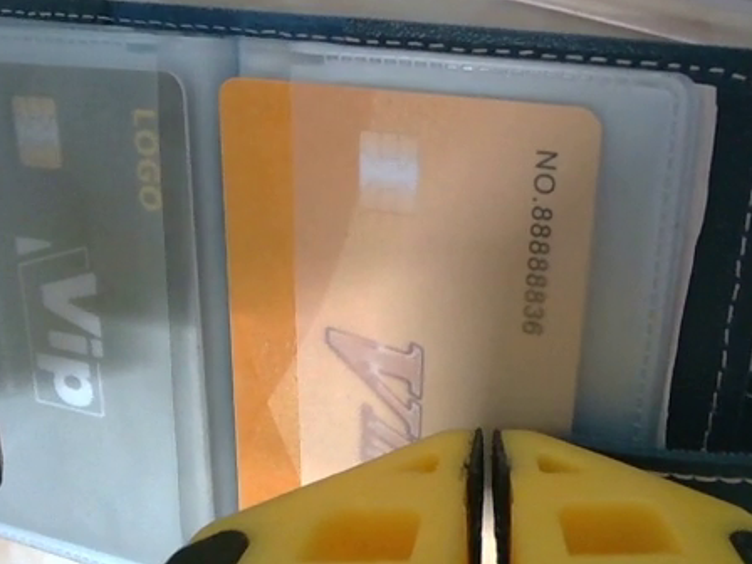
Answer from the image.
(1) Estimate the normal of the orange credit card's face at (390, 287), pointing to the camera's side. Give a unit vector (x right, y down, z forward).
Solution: x=-0.42, y=0.31, z=-0.85
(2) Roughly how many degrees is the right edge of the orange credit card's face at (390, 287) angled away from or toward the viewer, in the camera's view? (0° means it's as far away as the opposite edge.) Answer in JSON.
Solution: {"direction": "toward", "degrees": 25}
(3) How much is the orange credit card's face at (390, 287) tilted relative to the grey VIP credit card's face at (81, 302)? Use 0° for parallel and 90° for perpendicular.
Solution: 2 degrees
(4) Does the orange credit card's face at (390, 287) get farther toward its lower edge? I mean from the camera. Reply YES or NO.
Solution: YES
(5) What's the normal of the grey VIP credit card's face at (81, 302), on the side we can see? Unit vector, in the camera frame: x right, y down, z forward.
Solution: x=-0.40, y=0.30, z=-0.87
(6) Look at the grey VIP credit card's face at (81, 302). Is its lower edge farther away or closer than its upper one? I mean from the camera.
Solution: farther away
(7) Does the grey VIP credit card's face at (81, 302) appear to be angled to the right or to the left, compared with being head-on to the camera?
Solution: left
